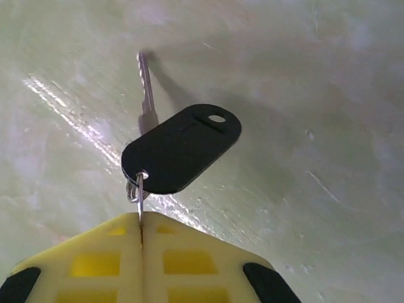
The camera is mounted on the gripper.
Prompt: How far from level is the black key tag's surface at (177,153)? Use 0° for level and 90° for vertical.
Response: 59°

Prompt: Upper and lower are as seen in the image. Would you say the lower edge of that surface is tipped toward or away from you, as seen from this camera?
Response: Toward

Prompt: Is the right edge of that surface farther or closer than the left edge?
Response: Farther

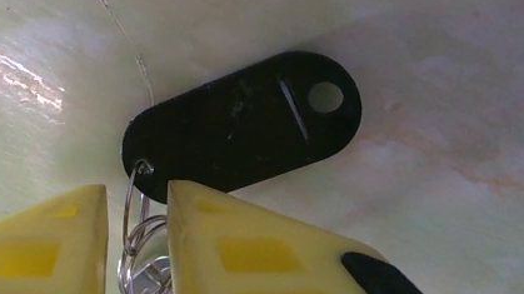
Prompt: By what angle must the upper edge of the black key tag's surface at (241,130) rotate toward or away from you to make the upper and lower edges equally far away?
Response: Turn it 21° away from me

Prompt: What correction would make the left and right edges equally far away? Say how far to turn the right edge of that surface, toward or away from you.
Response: Turn it 2° toward me

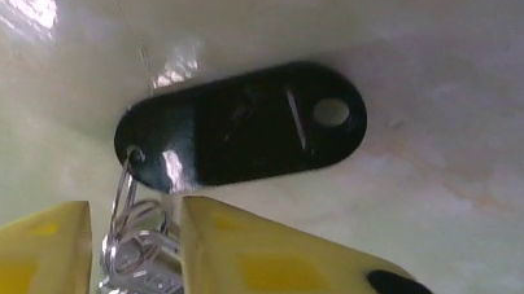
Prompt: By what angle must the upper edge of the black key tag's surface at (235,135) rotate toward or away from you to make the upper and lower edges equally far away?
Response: Turn it 33° away from me

